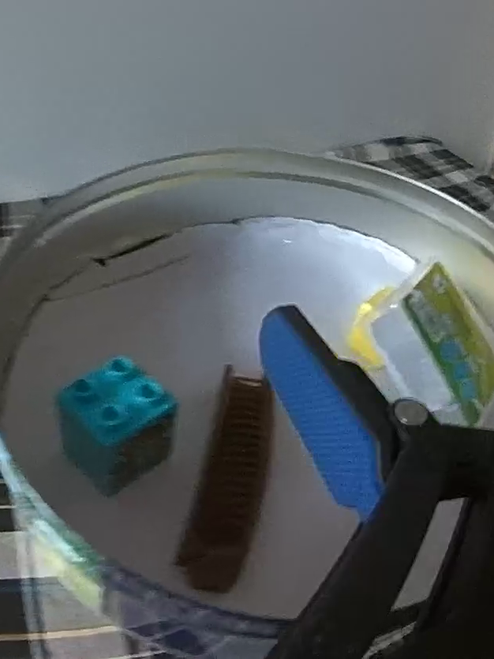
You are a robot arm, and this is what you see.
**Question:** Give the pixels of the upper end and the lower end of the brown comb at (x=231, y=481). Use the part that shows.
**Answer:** (x=249, y=368) and (x=203, y=592)

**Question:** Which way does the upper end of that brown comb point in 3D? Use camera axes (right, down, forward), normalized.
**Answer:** x=0.06, y=-0.69, z=0.73

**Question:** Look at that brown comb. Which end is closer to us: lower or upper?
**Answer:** Lower.

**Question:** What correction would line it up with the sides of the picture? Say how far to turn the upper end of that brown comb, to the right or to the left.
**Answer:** Turn it 11° left.

